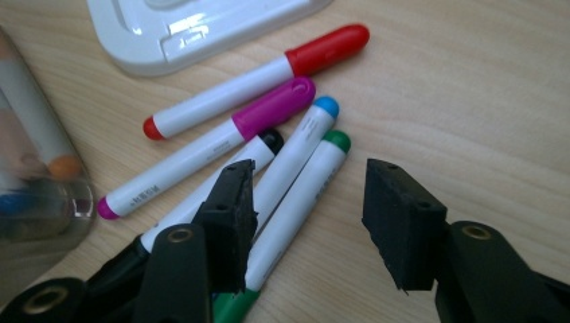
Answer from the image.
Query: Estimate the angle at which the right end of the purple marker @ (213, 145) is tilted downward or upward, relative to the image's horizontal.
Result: Upward by 31°
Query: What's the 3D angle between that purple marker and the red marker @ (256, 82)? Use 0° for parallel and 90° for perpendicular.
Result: 8°
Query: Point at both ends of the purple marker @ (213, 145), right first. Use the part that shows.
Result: (314, 85) and (99, 213)
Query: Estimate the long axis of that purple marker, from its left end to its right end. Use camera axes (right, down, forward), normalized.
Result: (0.86, -0.51, -0.02)
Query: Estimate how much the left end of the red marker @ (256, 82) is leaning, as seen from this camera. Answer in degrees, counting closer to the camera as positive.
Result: -3
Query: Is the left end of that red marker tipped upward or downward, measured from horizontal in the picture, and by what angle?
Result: Downward by 24°
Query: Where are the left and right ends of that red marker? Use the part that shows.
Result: (145, 133) and (368, 32)
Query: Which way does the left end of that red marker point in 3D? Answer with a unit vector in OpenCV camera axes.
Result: (-0.92, 0.39, 0.07)
